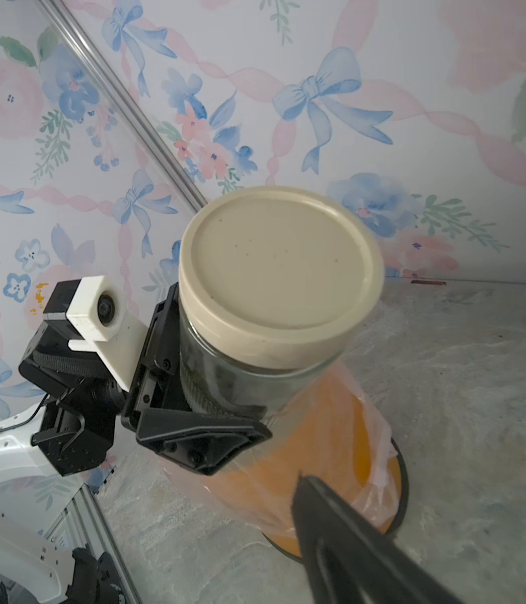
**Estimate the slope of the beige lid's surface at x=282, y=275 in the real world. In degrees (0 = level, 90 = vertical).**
40 deg.

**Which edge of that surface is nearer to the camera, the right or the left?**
Left.

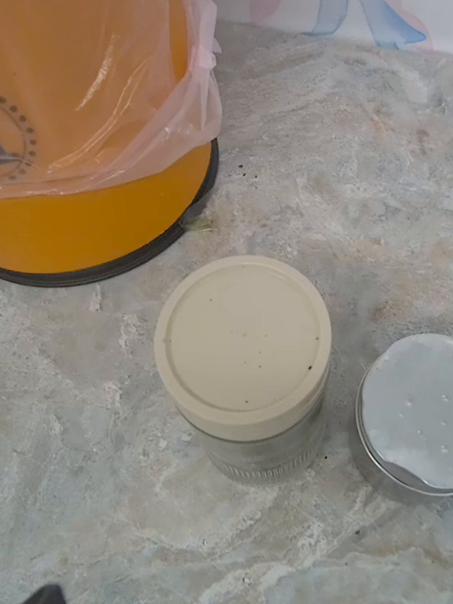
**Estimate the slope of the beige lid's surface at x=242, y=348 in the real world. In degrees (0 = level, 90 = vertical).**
2 deg.

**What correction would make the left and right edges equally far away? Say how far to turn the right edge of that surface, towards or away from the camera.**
Turn it 9 deg away from the camera.

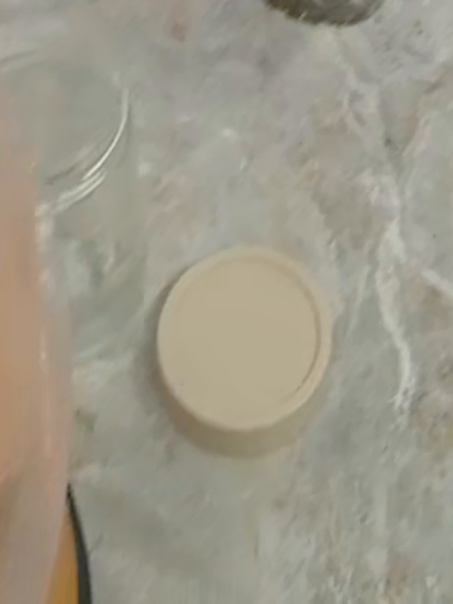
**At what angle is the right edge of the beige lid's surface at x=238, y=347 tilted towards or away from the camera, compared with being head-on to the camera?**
2 deg towards.

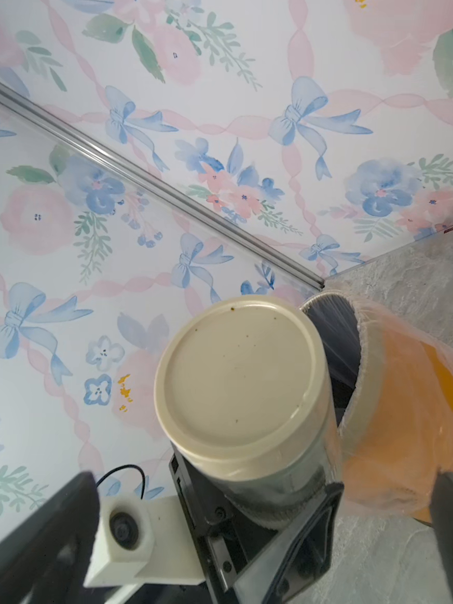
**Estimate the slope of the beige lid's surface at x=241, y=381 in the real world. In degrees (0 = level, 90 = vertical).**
46 deg.

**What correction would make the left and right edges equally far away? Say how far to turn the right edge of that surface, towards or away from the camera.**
Turn it 17 deg away from the camera.

